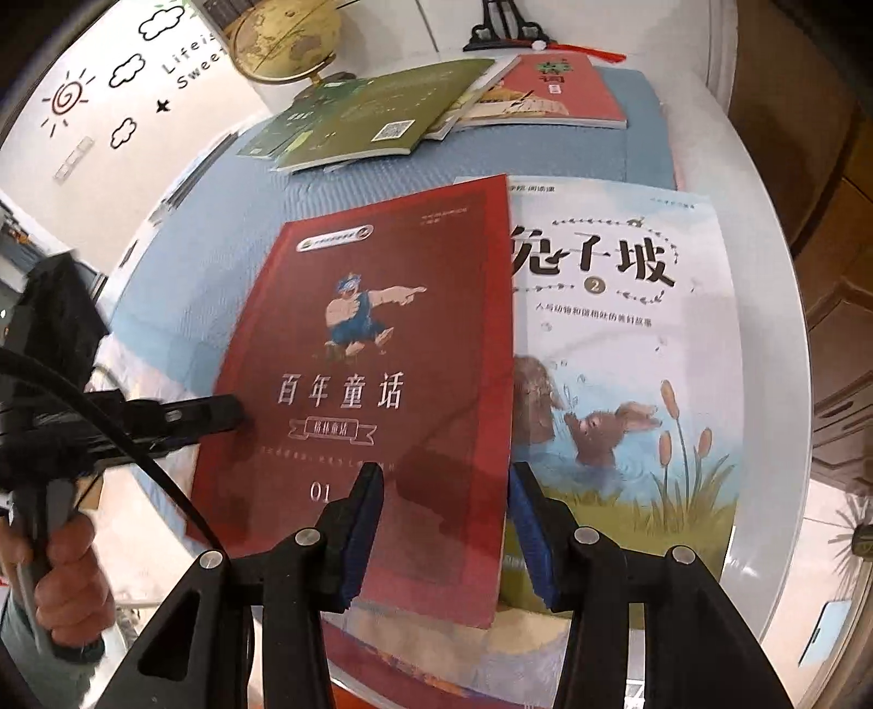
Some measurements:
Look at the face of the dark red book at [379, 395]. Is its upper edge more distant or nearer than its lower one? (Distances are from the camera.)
More distant.
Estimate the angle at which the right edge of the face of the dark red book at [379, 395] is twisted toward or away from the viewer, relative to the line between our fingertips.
Toward the viewer by 16°.
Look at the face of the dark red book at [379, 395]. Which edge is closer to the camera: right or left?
The right edge.
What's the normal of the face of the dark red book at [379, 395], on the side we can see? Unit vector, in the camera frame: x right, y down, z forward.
(-0.28, -0.42, -0.86)
